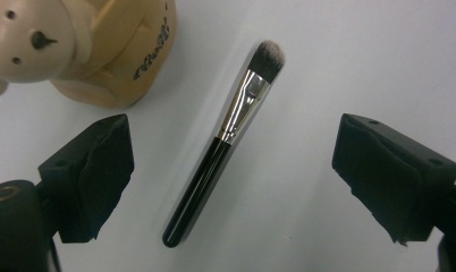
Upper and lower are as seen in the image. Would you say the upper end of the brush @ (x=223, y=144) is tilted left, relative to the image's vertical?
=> No
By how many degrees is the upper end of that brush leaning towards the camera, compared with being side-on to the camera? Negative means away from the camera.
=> -1
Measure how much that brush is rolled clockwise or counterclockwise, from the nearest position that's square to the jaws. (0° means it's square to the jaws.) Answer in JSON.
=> {"direction": "clockwise", "degrees": 28}
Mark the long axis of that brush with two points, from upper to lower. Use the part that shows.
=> (x=275, y=43) and (x=170, y=248)
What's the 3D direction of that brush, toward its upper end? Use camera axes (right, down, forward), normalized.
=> (0.45, -0.89, 0.05)
